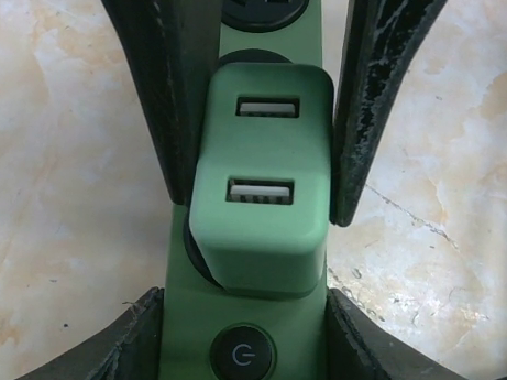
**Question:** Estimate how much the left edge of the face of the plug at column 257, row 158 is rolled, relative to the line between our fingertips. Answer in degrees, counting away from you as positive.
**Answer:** 3

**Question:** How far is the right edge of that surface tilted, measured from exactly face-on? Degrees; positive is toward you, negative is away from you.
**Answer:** 1

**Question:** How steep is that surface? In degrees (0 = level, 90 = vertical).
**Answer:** 4°.

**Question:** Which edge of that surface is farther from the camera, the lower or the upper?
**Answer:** The upper edge.

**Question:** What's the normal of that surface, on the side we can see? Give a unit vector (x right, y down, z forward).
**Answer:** (-0.03, -0.42, -0.91)

